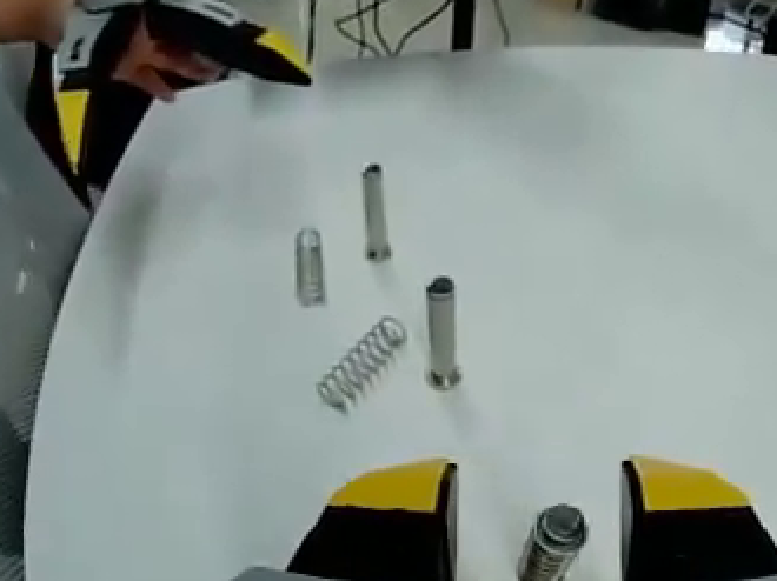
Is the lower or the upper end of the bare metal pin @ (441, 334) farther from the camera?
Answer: The lower end.
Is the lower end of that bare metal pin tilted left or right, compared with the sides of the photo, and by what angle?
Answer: 3° right.
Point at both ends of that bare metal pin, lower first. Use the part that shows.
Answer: (445, 389) and (438, 278)
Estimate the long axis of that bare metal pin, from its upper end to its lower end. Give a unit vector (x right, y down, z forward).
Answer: x=0.10, y=0.74, z=0.66
